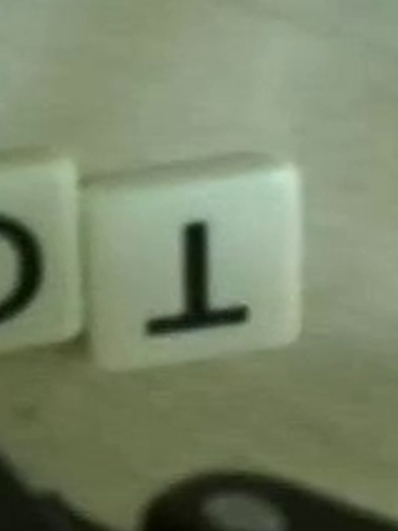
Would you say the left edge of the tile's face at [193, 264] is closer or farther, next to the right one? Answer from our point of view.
closer
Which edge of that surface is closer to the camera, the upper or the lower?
upper
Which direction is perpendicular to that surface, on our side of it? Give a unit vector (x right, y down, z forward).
[0.32, 0.46, -0.83]
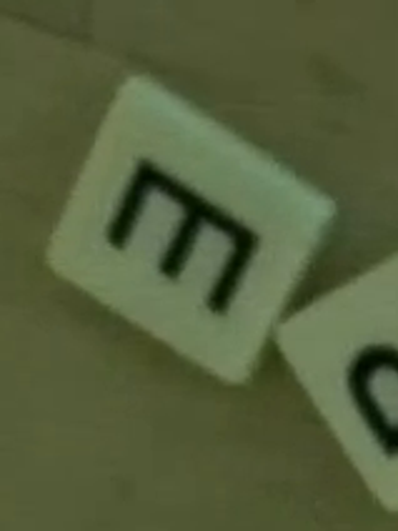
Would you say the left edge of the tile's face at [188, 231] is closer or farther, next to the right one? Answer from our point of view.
farther
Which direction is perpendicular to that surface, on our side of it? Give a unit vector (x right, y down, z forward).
[-0.40, 0.03, -0.92]
